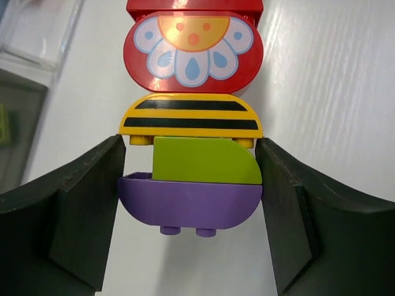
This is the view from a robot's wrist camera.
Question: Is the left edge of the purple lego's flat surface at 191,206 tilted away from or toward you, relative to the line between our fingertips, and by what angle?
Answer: Away by 2 degrees.

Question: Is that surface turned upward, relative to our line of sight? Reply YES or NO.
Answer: NO

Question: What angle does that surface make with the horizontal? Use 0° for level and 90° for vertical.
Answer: 14 degrees.

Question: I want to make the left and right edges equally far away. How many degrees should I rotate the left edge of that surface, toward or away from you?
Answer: Turn it toward me by 5 degrees.

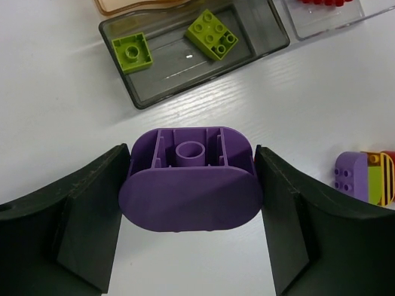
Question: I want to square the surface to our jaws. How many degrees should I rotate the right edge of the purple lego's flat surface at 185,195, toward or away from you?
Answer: 0 degrees.

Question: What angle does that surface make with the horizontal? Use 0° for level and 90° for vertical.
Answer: 29 degrees.

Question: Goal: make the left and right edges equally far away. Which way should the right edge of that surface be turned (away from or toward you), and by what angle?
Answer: Turn it away from me by 3 degrees.

